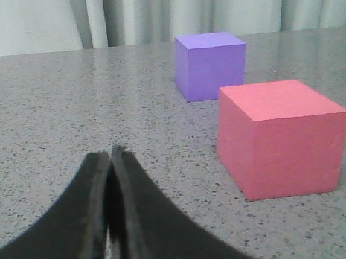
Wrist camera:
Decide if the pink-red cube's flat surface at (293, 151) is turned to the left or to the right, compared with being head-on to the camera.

To the right.

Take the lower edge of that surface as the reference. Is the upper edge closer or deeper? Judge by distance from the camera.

Closer.

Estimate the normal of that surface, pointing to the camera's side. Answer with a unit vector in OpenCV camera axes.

(0.22, 0.45, -0.87)

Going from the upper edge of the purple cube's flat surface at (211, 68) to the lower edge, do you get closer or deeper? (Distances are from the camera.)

Deeper.

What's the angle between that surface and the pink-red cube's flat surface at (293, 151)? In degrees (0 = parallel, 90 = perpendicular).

1°.

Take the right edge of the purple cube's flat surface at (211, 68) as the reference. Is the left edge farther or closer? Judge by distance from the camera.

Closer.

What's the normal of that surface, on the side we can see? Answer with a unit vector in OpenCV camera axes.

(0.20, 0.46, -0.87)

